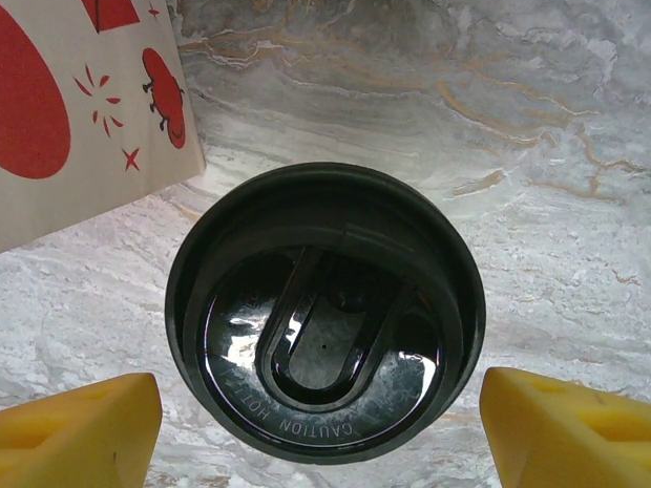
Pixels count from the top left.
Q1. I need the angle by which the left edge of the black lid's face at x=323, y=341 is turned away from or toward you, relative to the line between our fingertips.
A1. away by 1°

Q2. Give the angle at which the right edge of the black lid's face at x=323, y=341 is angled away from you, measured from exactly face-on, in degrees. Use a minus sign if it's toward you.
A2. 0

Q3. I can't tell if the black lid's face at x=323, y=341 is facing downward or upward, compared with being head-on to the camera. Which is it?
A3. down

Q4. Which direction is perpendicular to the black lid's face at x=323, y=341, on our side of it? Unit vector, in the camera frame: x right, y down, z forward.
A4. x=0.00, y=0.35, z=-0.94

